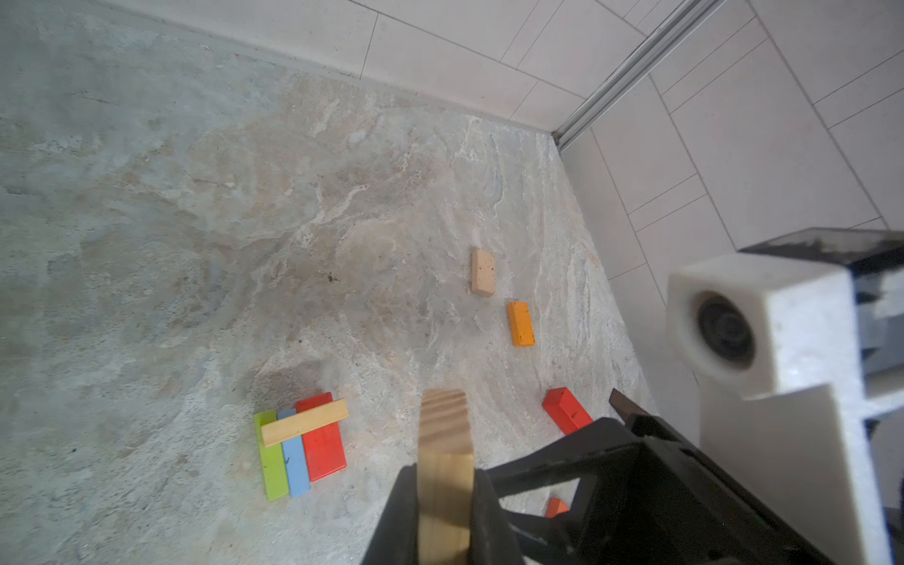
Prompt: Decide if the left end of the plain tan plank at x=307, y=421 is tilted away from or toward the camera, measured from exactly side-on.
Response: toward the camera

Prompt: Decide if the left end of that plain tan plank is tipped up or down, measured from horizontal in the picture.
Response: down

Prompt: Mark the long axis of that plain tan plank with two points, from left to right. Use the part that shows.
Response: x=262, y=438 and x=346, y=406

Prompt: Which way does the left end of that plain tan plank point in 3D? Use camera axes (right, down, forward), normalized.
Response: x=-0.79, y=0.14, z=-0.60

